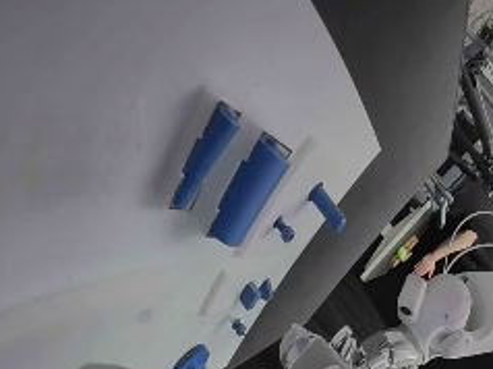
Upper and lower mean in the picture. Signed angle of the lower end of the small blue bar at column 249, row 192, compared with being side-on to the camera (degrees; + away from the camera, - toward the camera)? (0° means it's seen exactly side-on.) 18
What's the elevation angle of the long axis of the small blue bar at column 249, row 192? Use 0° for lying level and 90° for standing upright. 2°.
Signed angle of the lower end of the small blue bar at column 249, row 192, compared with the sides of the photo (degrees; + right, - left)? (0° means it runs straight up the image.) -31
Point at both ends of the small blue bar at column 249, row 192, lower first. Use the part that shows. column 220, row 243 and column 280, row 142
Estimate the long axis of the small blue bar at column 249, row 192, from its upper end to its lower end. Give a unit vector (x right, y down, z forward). (-0.55, 0.78, 0.28)
